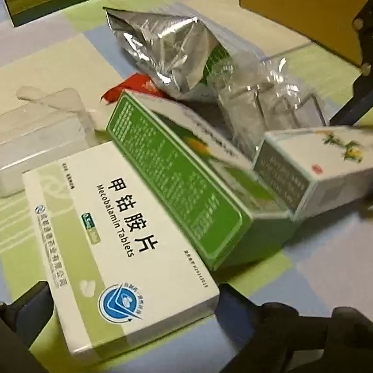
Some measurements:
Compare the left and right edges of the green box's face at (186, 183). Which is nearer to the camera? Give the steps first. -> Normal (right, down, forward): x=-0.65, y=-0.06, z=-0.76
Result: the right edge
